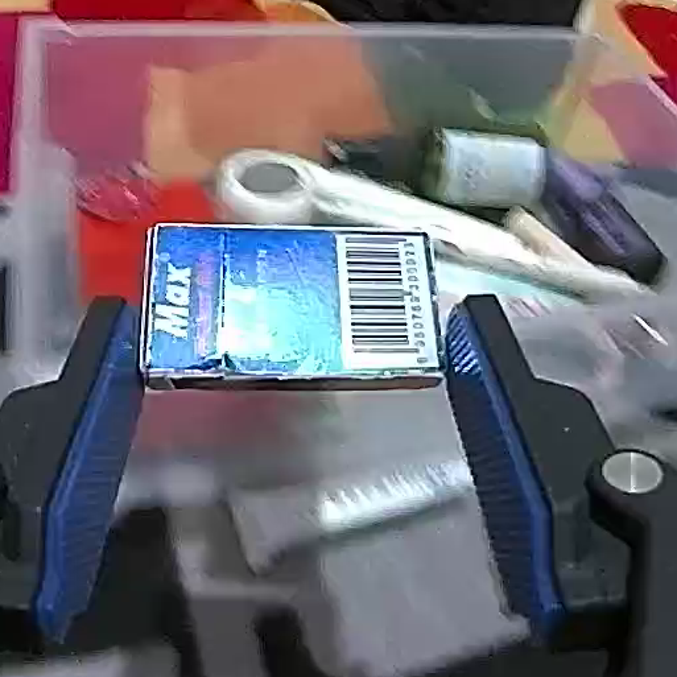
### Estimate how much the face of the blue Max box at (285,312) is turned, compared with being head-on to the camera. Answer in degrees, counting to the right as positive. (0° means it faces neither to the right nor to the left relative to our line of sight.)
7

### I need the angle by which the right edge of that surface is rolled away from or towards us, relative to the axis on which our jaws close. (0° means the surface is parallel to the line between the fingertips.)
Away from us by 7 degrees.

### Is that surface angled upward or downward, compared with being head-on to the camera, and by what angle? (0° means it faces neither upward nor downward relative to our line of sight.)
Upward by 28 degrees.

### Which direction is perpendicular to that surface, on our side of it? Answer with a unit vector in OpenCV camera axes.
(0.17, -0.44, -0.88)

